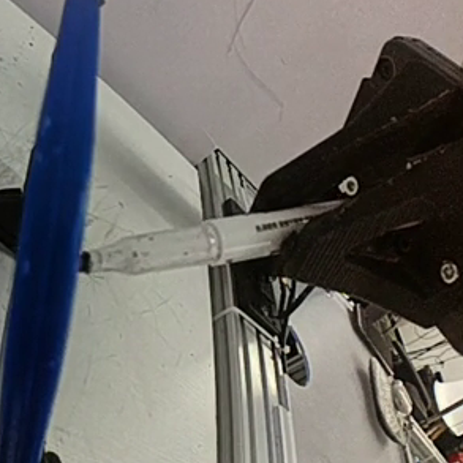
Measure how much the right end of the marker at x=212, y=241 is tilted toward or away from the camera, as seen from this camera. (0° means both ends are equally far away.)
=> Away from the camera by 36 degrees.
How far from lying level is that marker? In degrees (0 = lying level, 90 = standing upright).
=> 32 degrees.
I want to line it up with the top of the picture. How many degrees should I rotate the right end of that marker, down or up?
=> Turn it down by 13 degrees.
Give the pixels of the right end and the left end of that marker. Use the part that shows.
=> x=343, y=210 and x=81, y=269
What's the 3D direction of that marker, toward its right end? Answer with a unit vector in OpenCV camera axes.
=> [0.80, -0.17, 0.58]
